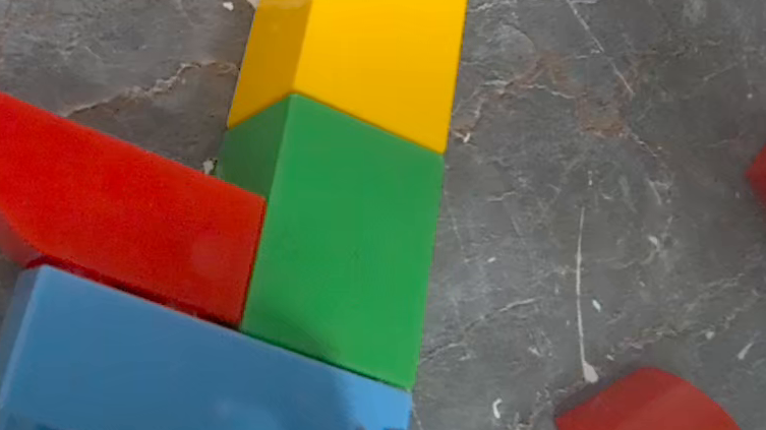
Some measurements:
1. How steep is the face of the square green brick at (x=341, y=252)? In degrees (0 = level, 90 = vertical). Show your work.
Normal (right, down, forward): [0.56, -0.11, -0.82]
Up: [0.57, -0.12, -0.81]
Result: 1 degree.
